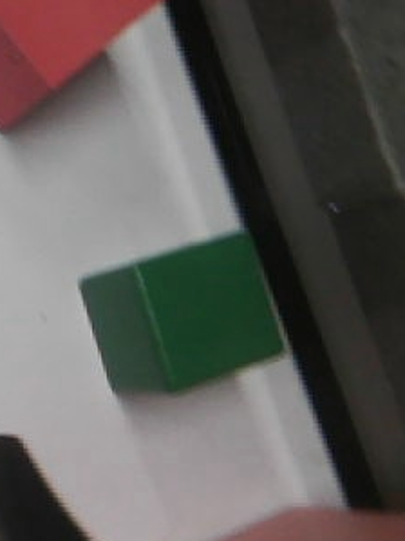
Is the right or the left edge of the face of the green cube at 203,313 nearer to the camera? The left edge
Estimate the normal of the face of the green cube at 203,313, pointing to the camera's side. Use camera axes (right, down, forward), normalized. (0.48, -0.12, -0.87)
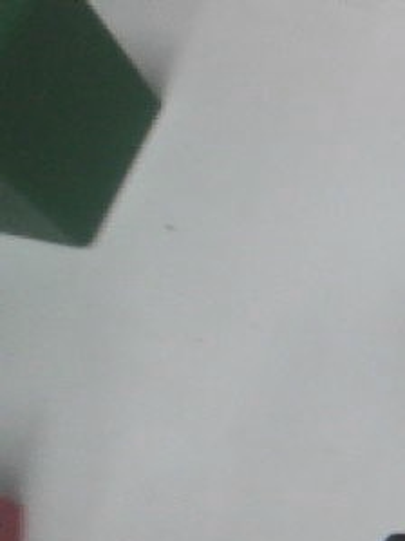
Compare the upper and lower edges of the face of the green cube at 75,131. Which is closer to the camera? The upper edge
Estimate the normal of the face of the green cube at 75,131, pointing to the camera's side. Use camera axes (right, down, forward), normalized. (0.82, 0.17, -0.54)
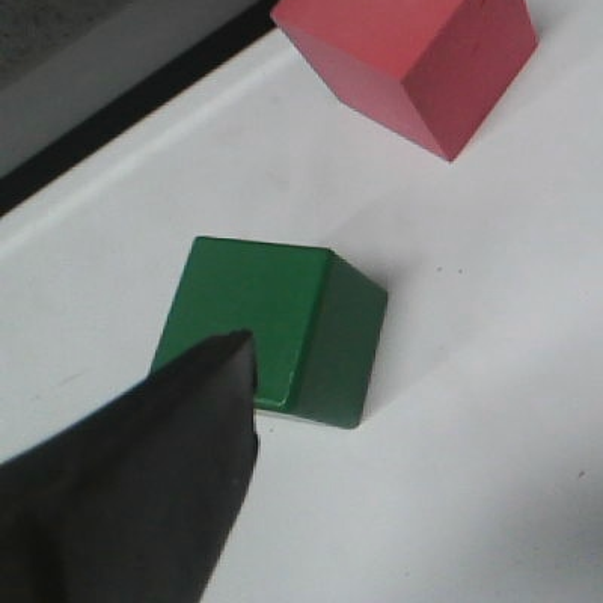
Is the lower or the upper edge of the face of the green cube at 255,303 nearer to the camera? The lower edge
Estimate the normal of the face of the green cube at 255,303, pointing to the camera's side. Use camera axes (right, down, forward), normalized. (-0.45, -0.25, -0.86)
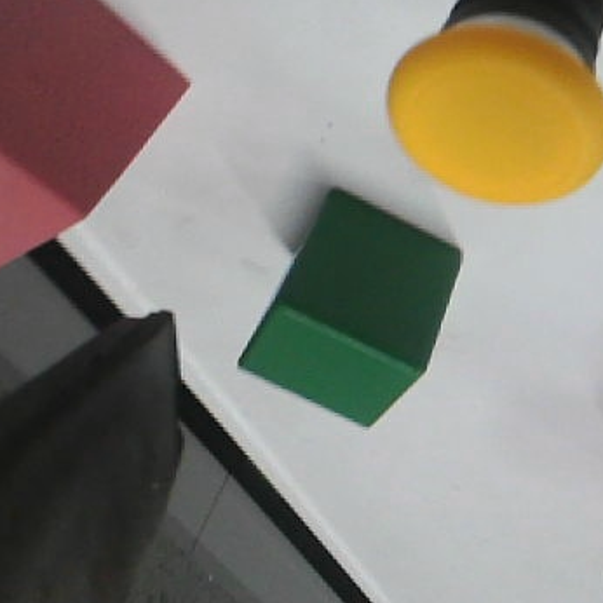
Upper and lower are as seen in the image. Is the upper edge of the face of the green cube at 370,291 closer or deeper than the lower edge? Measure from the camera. Deeper
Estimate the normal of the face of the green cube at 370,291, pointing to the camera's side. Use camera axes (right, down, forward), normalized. (0.28, -0.44, -0.86)
